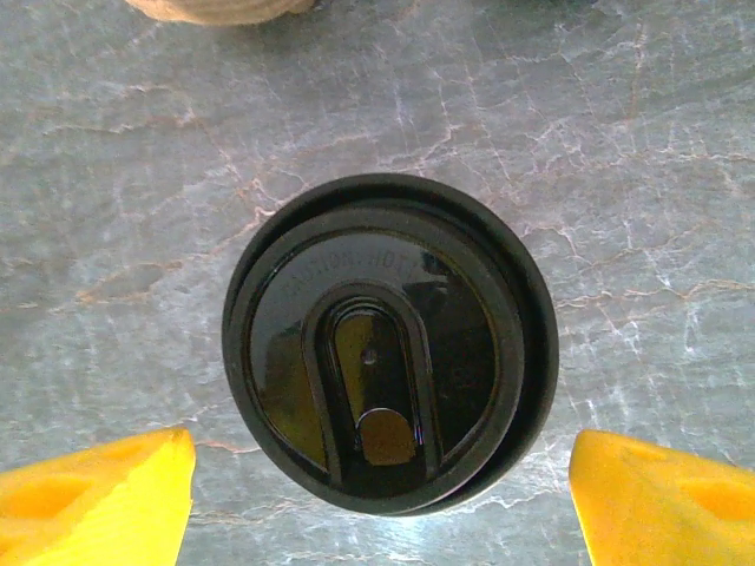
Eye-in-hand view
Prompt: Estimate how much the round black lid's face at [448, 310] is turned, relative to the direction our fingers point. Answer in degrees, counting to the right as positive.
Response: -10

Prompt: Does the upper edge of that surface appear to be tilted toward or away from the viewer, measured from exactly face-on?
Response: Toward the viewer

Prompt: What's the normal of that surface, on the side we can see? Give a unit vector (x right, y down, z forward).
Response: [-0.18, 0.16, -0.97]

